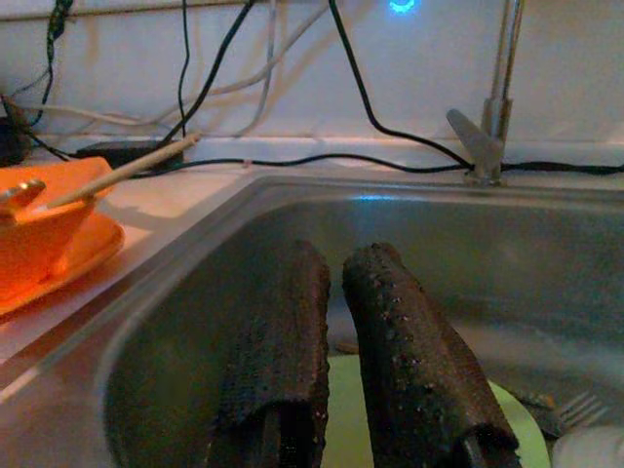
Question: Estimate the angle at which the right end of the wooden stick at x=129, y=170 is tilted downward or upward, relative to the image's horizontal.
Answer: 26 degrees upward.

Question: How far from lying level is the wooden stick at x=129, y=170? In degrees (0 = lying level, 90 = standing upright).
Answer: 22 degrees.

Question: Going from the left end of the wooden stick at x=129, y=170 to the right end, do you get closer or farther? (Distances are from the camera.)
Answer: Closer.

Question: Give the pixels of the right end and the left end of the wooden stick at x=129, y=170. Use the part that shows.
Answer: x=201, y=135 and x=47, y=209

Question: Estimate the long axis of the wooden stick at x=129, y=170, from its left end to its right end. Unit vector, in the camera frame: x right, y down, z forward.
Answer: (0.87, -0.25, -0.42)

